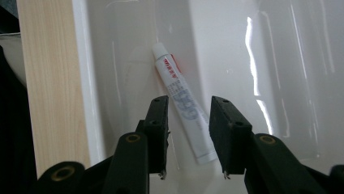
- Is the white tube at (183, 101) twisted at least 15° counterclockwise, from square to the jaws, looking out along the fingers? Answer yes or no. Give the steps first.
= Ends: upper (158, 43); lower (210, 160)
Axis, lower to upper (right, down, forward): [-0.40, -0.92, 0.04]
Fingers: [-0.01, -0.31, 0.95]
Result: Yes.
